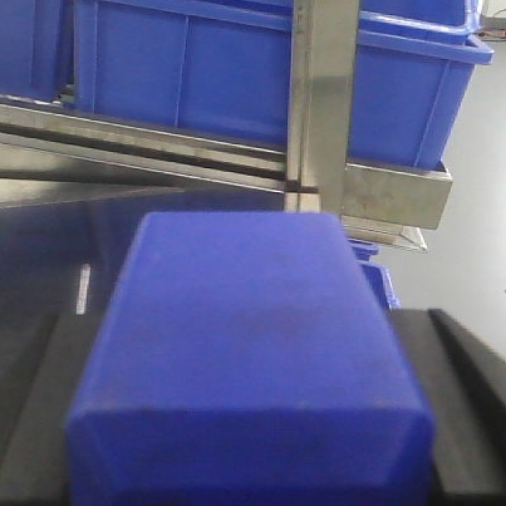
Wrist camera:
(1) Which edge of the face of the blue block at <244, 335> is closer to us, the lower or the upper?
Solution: lower
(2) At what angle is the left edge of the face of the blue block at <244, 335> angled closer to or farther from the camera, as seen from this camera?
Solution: farther by 2 degrees
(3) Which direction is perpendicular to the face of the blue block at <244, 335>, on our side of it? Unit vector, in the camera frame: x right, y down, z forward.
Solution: [-0.01, -0.87, -0.49]
